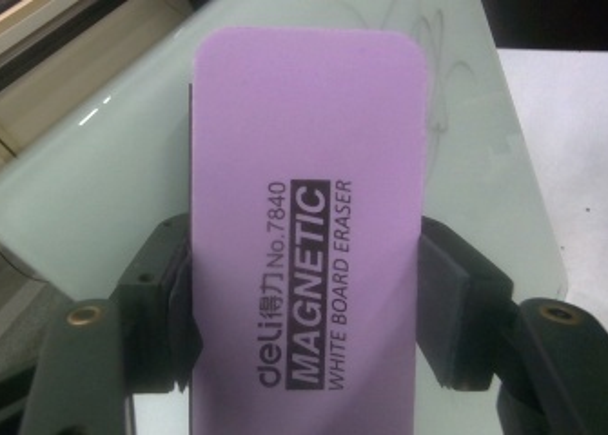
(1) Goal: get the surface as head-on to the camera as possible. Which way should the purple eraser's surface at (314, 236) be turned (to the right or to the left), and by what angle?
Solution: turn it 10° left
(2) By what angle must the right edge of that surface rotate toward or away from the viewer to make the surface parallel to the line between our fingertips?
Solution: turn it 2° toward the viewer
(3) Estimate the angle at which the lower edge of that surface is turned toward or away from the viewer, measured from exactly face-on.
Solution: 4° away
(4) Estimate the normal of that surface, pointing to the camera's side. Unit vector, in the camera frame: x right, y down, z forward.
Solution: [0.15, 0.03, -0.99]
